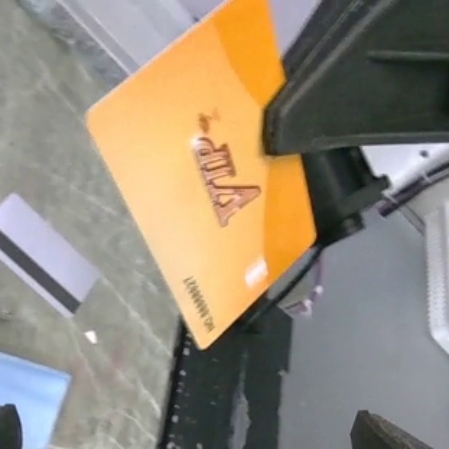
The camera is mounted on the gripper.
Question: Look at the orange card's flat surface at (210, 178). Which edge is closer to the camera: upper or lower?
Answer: upper

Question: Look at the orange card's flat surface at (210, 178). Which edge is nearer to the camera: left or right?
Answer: left

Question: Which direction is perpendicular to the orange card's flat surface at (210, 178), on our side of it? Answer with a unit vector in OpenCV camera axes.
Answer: x=0.64, y=0.37, z=-0.67

